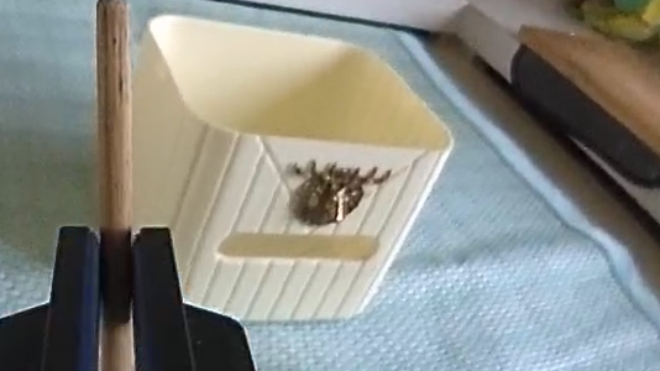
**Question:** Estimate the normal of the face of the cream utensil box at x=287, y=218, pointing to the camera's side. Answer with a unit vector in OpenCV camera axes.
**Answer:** [0.38, 0.60, -0.70]

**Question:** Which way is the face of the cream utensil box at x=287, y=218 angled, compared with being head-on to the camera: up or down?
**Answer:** down

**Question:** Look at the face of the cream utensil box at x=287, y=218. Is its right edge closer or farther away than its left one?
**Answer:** farther away

